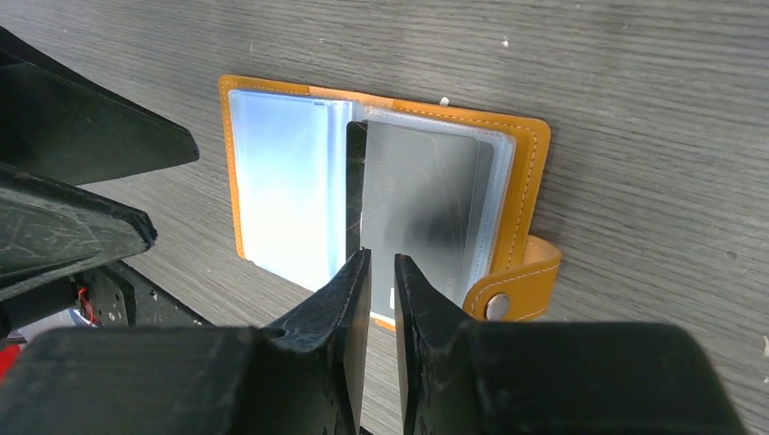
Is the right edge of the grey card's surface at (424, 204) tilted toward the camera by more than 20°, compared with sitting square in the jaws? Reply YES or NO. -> YES
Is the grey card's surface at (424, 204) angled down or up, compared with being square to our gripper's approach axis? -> Up
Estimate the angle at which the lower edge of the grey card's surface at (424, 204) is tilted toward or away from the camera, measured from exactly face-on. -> Away by 16°
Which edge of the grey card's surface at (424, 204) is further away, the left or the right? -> Left
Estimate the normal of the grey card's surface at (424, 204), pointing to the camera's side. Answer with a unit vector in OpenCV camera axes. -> [-0.49, 0.28, -0.83]
